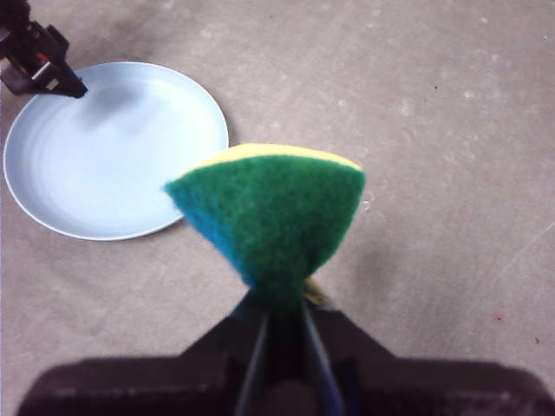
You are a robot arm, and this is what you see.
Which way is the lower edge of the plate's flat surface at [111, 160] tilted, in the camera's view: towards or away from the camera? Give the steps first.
Normal (right, down, forward): x=0.11, y=-0.44, z=-0.89
Result: towards
